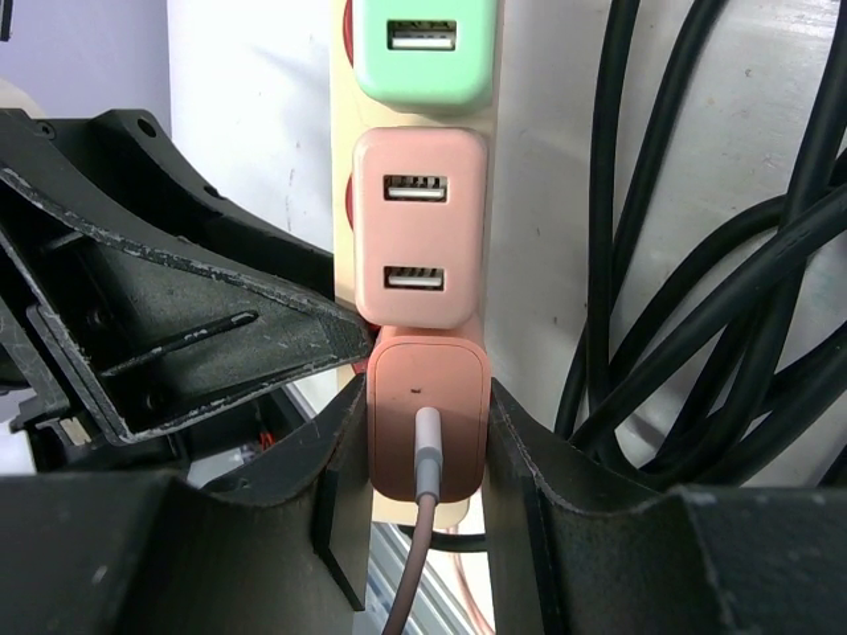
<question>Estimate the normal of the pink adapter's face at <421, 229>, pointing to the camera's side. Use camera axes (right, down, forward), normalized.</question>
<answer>[-0.08, 0.30, -0.95]</answer>
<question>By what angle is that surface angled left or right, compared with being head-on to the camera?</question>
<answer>Left by 5 deg</answer>
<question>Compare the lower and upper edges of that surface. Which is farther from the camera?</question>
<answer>Lower</answer>
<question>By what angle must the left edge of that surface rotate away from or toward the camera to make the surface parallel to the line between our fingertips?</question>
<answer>Turn it toward the camera by 4 deg</answer>
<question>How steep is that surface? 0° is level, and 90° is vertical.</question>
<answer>46 deg</answer>
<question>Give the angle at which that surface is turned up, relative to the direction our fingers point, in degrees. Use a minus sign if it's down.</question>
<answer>32</answer>
